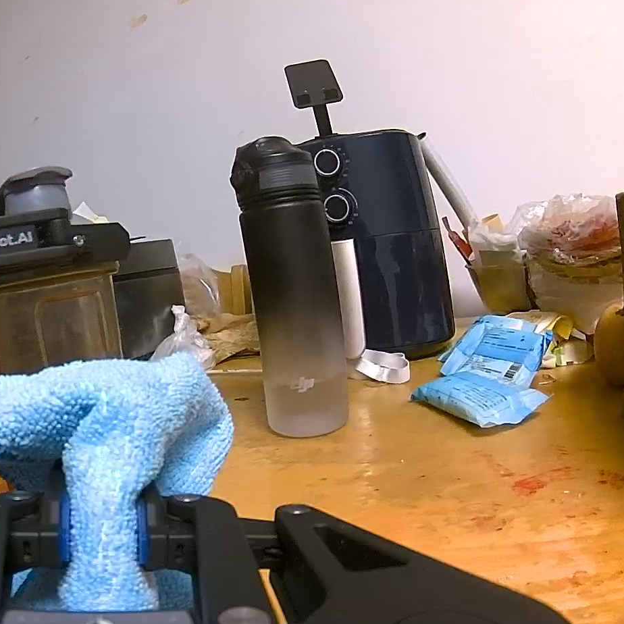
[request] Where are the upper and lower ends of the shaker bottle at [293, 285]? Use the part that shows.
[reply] [262, 137] and [312, 436]
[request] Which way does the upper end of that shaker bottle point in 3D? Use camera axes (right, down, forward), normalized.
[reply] x=-0.15, y=-0.98, z=-0.13
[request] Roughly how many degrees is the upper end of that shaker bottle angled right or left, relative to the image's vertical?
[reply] 10 degrees left.
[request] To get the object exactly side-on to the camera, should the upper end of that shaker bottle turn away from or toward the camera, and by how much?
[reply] Turn it 5 degrees away from the camera.
